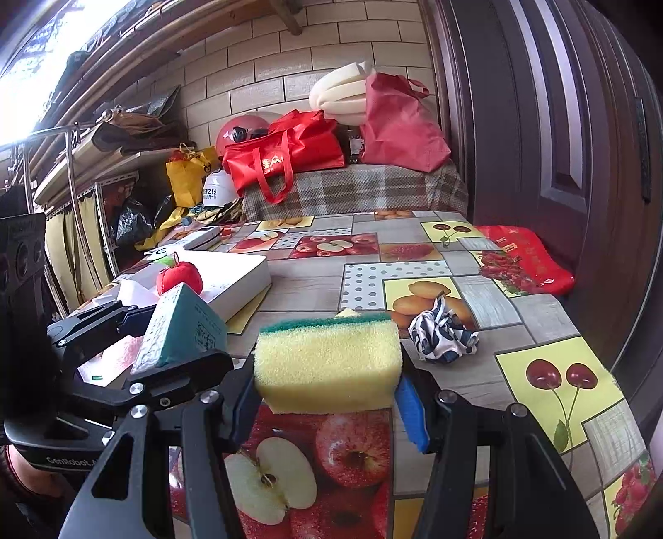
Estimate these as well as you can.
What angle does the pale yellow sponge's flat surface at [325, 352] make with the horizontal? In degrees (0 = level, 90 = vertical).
26 degrees
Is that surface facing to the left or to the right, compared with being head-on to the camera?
left
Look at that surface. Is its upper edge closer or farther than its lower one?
farther
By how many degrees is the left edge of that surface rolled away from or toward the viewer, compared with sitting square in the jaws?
away by 11 degrees
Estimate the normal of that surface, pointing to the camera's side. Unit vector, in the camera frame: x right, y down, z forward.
x=-0.17, y=-0.61, z=-0.77
